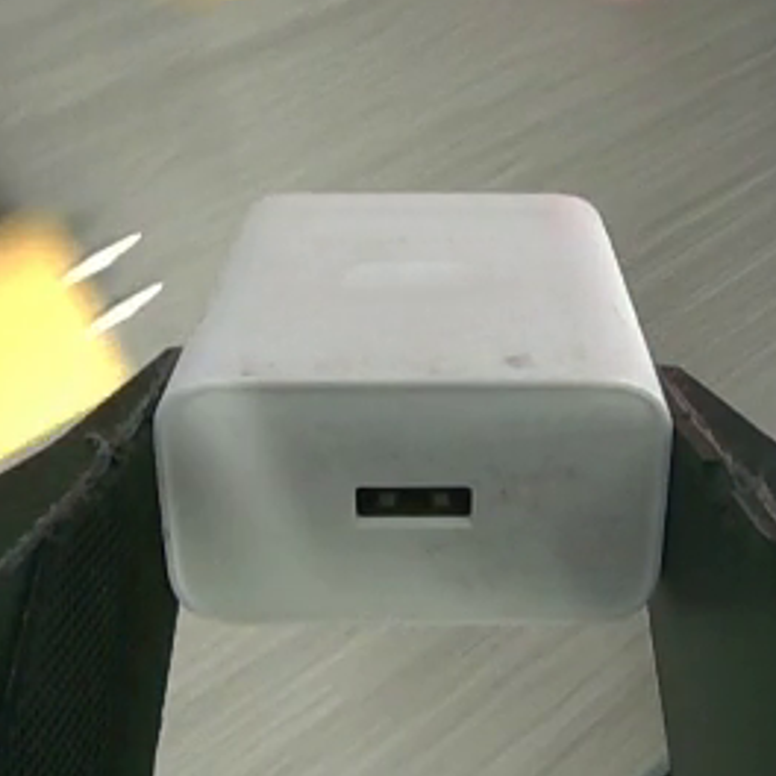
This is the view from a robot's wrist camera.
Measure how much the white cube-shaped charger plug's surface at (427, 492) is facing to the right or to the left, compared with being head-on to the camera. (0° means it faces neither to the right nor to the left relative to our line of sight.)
0°
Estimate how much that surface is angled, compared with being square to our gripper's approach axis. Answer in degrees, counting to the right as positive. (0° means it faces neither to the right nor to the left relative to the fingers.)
1
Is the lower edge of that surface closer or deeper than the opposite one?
deeper
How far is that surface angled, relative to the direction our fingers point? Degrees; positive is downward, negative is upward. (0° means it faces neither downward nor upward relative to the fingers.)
-29
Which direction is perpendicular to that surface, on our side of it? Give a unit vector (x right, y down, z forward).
[-0.03, 0.47, -0.88]
